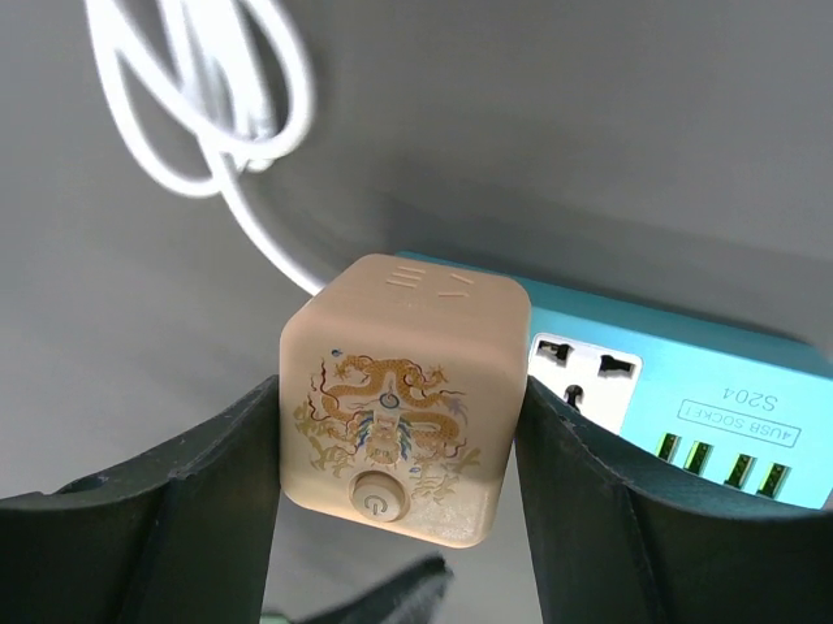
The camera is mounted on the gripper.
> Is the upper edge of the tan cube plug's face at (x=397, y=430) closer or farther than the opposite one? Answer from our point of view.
closer
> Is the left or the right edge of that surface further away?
left
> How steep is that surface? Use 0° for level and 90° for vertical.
17 deg
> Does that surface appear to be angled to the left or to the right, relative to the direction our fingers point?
left
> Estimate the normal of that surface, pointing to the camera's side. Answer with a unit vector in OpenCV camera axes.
[-0.15, 0.32, -0.93]
